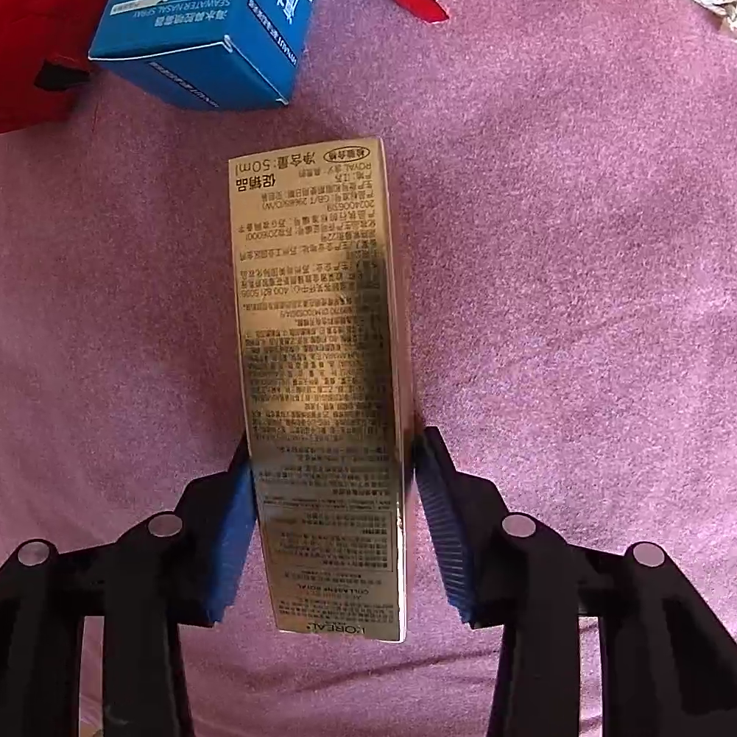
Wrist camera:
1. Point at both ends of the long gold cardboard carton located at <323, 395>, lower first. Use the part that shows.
<341, 647> and <309, 139>
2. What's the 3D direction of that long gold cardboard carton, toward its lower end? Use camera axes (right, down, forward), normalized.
[0.05, 0.99, 0.15]
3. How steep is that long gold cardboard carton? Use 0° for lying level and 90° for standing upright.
2°
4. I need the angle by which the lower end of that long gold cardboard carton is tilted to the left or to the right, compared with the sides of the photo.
to the right by 4°
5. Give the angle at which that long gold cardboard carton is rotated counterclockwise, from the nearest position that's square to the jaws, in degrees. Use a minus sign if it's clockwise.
3
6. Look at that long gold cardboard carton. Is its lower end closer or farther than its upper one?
farther
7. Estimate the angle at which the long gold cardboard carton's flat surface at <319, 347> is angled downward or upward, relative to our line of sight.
downward by 7°
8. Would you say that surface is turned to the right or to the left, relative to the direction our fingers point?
to the left
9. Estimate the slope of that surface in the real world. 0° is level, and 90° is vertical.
2°
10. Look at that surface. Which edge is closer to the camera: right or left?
the right edge
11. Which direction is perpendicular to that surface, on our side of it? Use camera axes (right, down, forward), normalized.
[-0.16, 0.16, -0.97]
